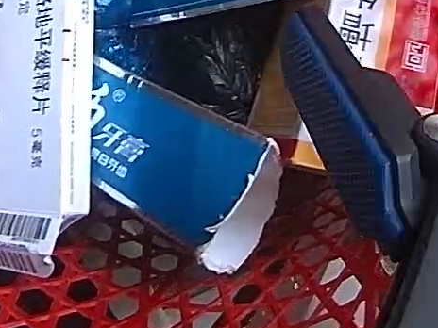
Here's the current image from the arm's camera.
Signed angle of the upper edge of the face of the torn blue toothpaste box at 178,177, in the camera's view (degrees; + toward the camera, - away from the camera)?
2

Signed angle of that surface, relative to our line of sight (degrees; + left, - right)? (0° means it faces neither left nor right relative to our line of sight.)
28

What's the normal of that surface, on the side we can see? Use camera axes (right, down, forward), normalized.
(-0.41, 0.02, -0.91)

